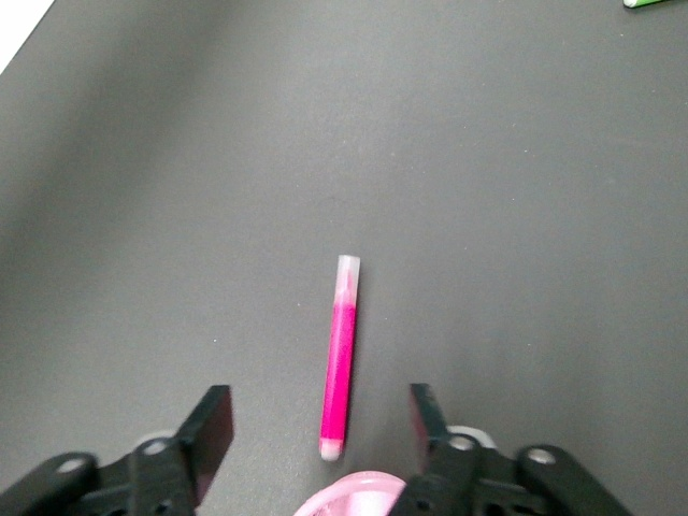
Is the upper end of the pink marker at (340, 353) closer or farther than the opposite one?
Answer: farther
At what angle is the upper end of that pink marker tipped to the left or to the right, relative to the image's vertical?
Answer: to the right by 5 deg
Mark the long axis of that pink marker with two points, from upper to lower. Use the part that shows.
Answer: (348, 255) and (331, 461)
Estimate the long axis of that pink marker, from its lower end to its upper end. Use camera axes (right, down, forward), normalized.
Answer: (0.08, -0.91, 0.41)
